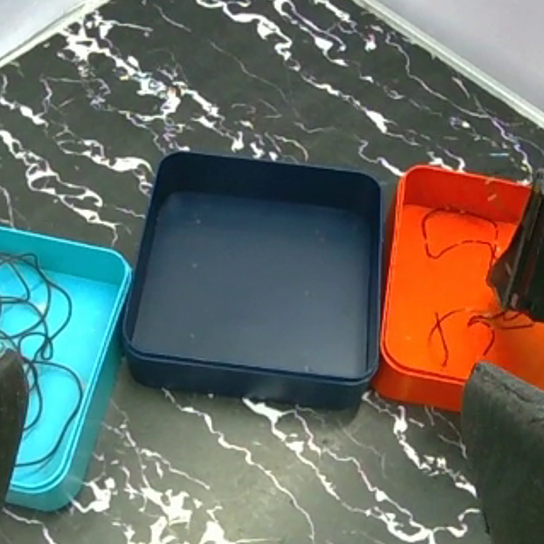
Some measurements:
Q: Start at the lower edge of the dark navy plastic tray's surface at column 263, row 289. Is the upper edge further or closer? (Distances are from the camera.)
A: further
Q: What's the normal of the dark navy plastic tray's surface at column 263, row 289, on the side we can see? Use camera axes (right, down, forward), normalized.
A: [0.07, -0.49, -0.87]
